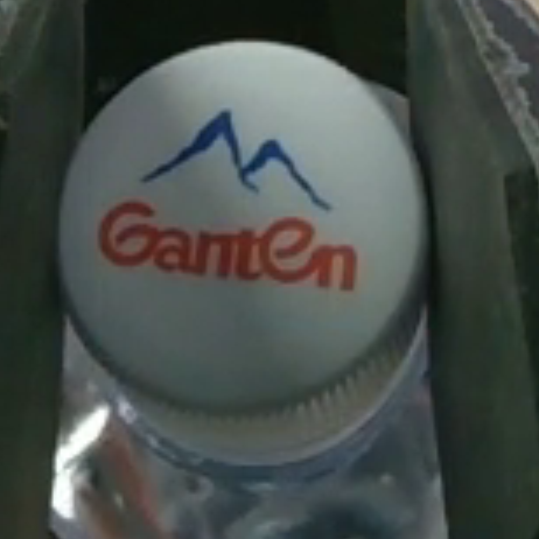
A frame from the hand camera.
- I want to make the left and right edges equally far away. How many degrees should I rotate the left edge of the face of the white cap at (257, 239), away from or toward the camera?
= turn it toward the camera by 6°
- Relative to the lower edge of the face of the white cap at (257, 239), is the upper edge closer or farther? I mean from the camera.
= farther
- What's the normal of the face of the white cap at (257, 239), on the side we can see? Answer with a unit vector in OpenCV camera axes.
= x=-0.09, y=-0.14, z=-0.99
